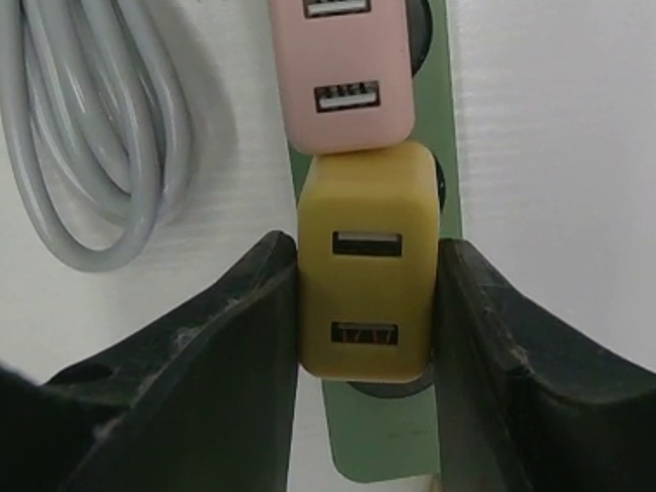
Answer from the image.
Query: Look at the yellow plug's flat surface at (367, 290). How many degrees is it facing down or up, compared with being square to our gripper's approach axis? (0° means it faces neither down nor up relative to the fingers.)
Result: up by 37°
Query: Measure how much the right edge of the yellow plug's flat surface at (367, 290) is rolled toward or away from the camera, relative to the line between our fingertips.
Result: 0°
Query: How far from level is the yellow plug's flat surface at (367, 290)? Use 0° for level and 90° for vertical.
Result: 6°
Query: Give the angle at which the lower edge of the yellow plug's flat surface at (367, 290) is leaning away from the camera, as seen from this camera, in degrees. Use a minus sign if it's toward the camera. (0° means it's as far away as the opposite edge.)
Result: 24
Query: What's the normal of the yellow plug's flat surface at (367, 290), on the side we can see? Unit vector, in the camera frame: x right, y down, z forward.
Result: [-0.08, 0.34, -0.94]
